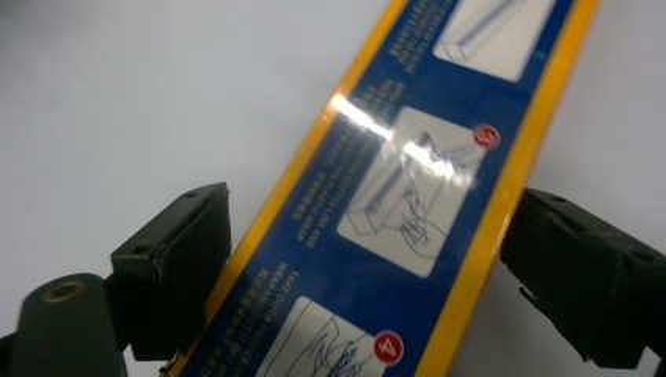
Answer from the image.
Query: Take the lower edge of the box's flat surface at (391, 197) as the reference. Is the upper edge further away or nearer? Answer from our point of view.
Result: Further away.
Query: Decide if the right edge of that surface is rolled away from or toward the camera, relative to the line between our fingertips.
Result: Toward the camera.
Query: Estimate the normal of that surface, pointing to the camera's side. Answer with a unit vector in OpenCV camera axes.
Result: (-0.15, -0.30, -0.94)
